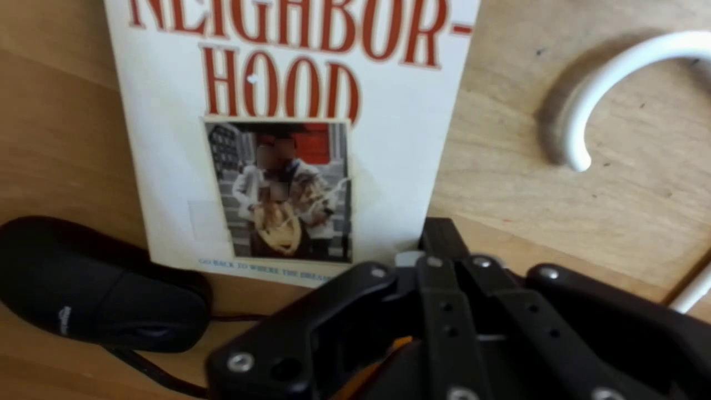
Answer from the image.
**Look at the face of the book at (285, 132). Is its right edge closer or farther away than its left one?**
closer

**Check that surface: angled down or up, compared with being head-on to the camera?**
down

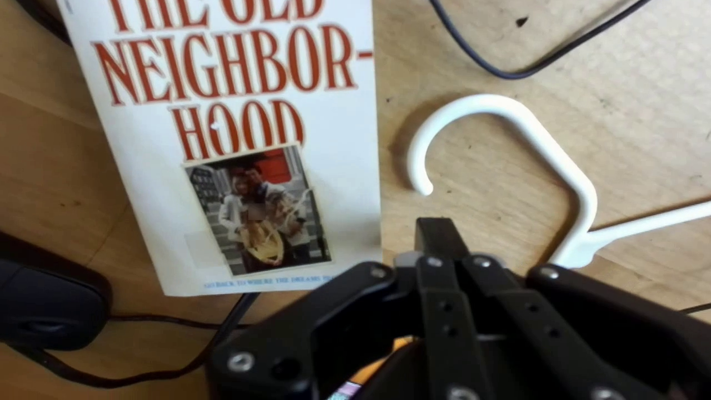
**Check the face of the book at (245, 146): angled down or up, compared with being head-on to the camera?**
down

